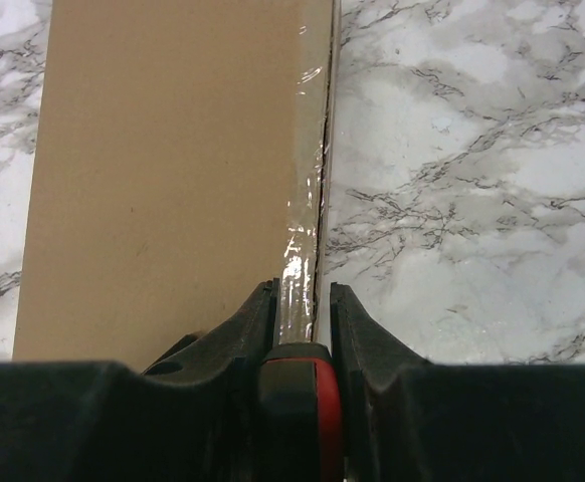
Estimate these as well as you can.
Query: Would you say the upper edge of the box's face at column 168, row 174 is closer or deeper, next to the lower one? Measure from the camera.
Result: Deeper.
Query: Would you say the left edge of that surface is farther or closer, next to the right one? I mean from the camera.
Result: Farther.
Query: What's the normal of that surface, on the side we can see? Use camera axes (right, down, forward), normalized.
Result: (-0.14, -0.10, -0.99)
